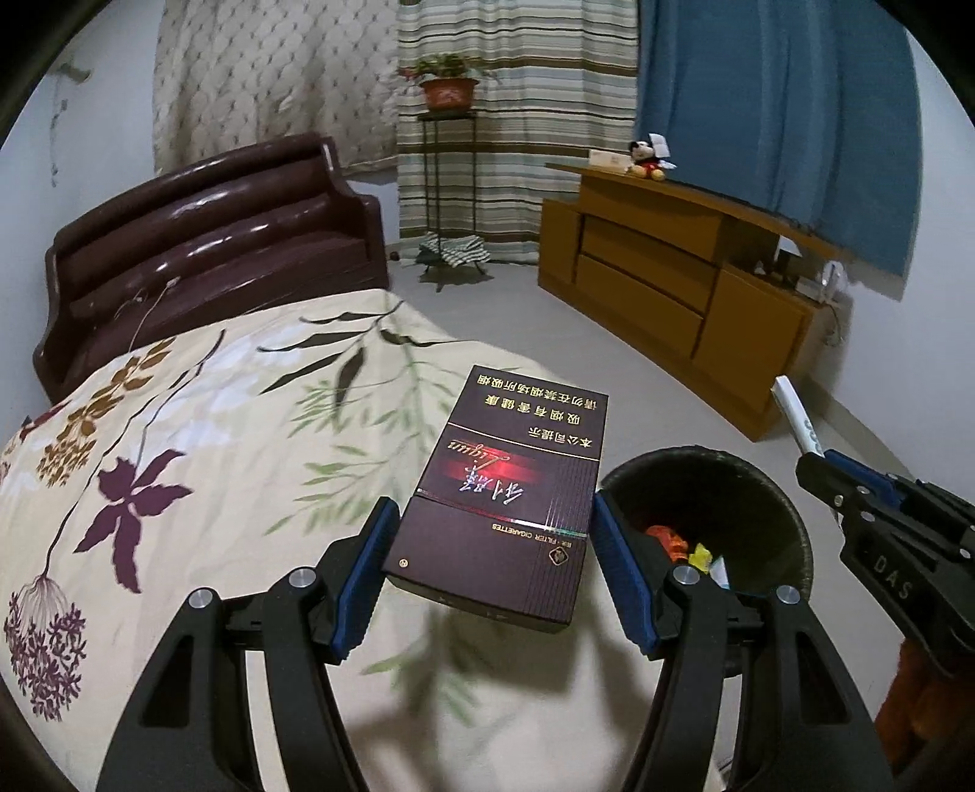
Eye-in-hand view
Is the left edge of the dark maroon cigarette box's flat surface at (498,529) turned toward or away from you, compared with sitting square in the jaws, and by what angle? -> 4 degrees toward me.
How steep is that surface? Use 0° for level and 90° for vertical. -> 7 degrees.
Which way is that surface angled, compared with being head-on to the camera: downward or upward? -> Upward.
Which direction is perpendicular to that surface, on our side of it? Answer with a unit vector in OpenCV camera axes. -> [0.07, -0.72, -0.69]
